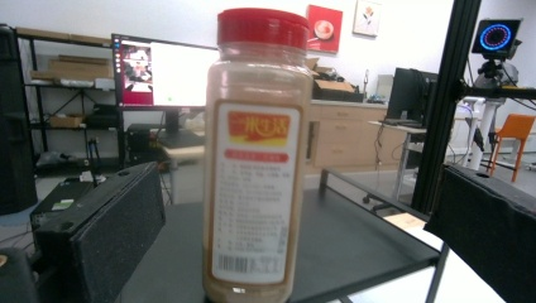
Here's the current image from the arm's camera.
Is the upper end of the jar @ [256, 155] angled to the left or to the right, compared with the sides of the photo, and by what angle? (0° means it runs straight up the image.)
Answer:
5 deg right
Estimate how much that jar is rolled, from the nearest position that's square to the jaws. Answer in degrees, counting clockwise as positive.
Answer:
5
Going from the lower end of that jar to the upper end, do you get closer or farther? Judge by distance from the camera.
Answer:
Closer
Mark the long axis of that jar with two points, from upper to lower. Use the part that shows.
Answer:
[268, 9] and [244, 302]
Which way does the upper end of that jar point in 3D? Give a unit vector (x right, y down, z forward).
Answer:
x=0.09, y=-0.99, z=-0.13
